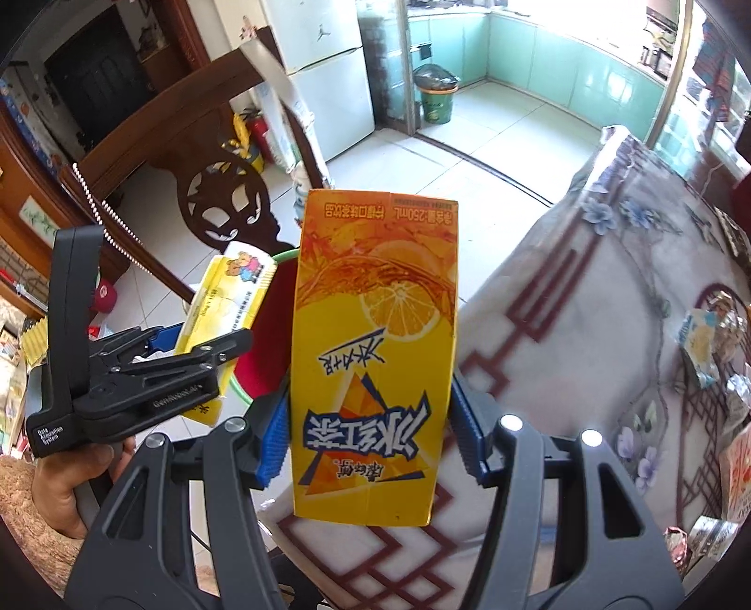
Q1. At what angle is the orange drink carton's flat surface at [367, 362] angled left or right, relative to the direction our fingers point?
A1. left by 2°

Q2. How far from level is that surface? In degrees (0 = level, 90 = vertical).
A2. 25°

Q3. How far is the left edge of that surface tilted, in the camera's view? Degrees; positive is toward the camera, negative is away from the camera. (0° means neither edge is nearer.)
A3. -3

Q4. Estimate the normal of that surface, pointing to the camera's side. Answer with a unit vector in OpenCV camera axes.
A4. (-0.02, -0.02, -1.00)

